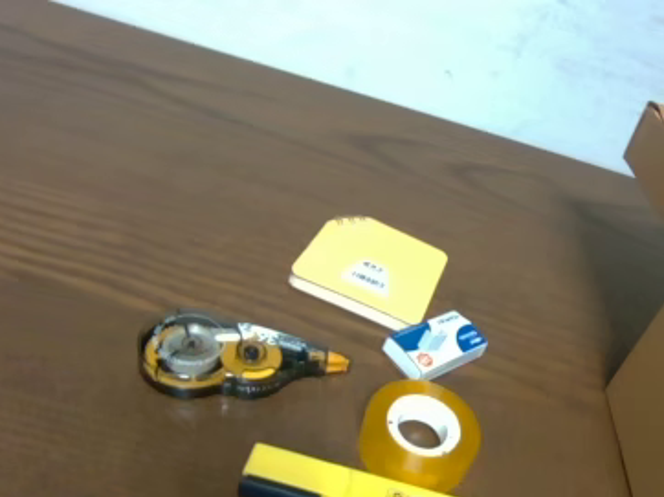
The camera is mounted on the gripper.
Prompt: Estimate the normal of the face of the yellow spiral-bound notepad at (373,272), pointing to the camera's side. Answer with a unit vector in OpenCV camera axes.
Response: x=0.20, y=-0.77, z=-0.61

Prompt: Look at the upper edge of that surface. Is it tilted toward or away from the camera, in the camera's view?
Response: away

